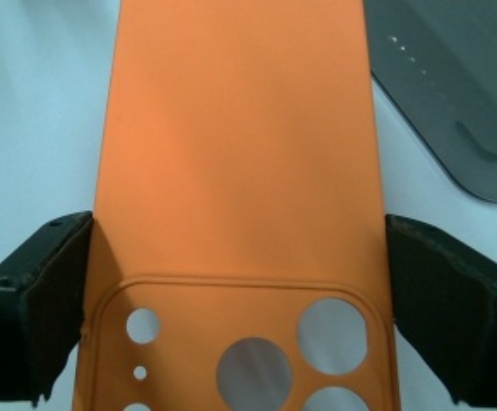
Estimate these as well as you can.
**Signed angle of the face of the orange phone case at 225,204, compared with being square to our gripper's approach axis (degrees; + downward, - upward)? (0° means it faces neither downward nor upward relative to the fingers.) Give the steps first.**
Normal (right, down, forward): x=0.12, y=-0.28, z=-0.95
Fingers: x=-0.13, y=-0.31, z=0.94
Result: -34

